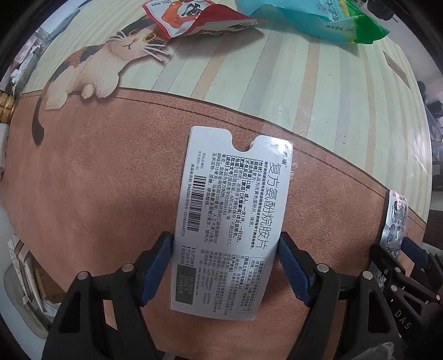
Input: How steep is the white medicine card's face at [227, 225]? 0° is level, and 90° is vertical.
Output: 1 deg
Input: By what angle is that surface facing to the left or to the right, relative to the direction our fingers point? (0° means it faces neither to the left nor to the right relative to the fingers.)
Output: 3 deg left
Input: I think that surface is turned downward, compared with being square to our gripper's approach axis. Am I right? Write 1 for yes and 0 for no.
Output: 0
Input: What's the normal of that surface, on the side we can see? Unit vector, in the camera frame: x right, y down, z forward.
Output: [-0.04, -0.06, -1.00]
